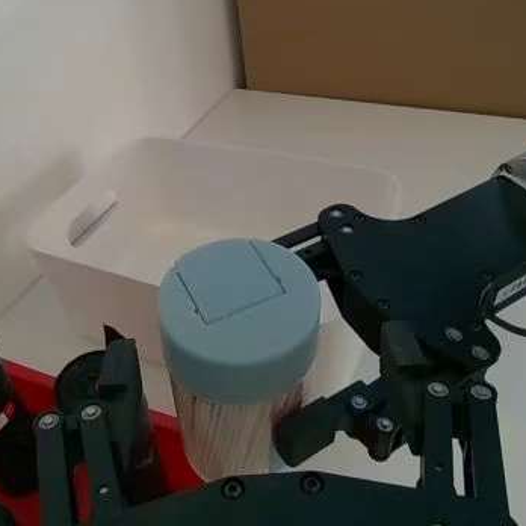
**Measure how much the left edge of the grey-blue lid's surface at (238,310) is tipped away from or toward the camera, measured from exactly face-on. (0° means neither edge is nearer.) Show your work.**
Normal (right, down, forward): (-0.03, -0.61, -0.79)
Result: 4 degrees away

